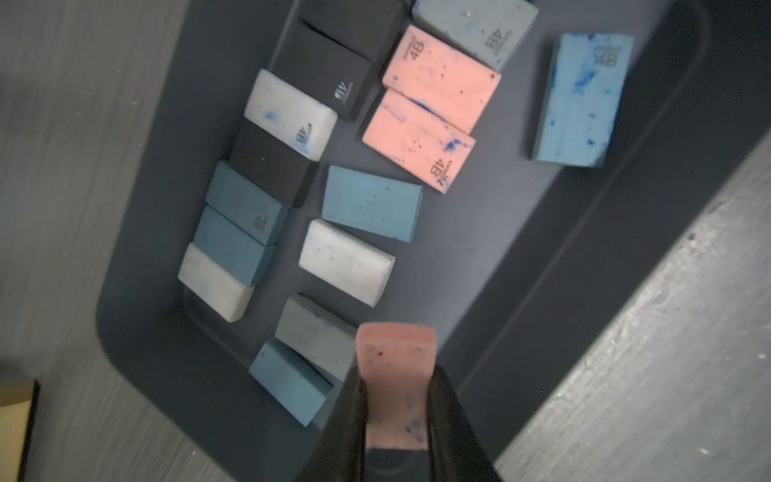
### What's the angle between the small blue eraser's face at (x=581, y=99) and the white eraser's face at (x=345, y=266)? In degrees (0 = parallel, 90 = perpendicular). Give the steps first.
Normal (right, down, forward): [-0.24, 0.14, -0.96]
Other normal: [-0.28, 0.20, -0.94]
Result: 4 degrees

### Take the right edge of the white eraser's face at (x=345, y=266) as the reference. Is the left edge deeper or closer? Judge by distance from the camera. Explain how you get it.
Normal (right, down, forward): [-0.28, 0.20, -0.94]
Result: deeper

